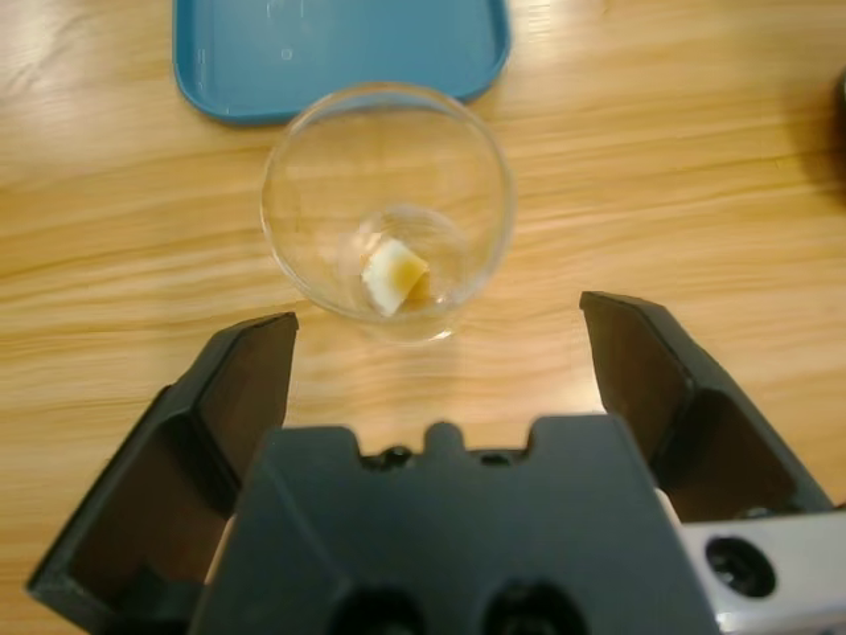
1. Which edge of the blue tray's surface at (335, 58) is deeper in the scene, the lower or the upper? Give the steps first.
Normal (right, down, forward): [-0.02, -0.17, -0.99]
Result: The upper edge.
